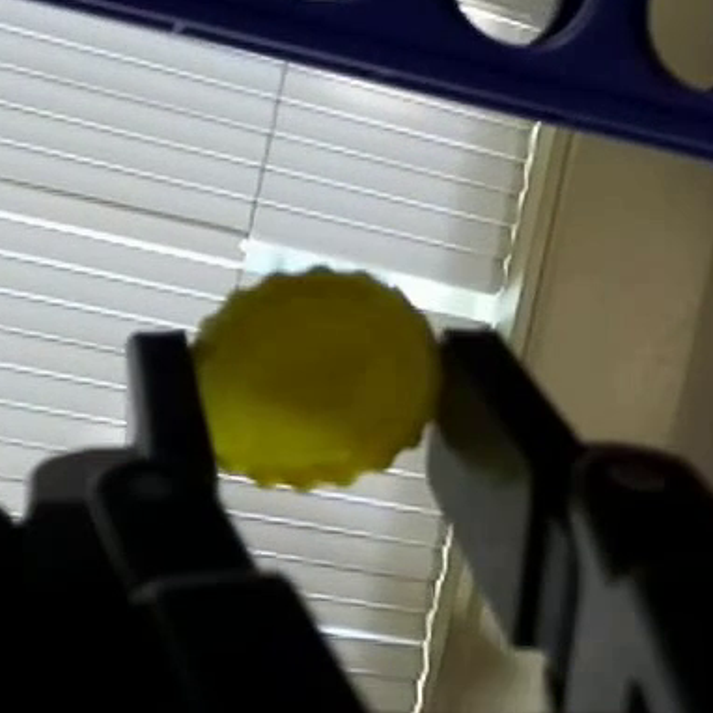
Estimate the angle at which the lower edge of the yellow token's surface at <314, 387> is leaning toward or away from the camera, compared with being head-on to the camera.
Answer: toward the camera by 6 degrees
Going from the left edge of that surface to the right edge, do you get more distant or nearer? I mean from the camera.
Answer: more distant
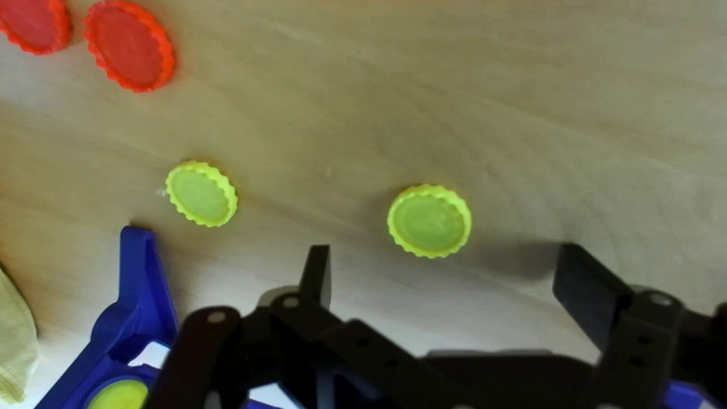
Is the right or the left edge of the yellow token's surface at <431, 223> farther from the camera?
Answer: the left edge
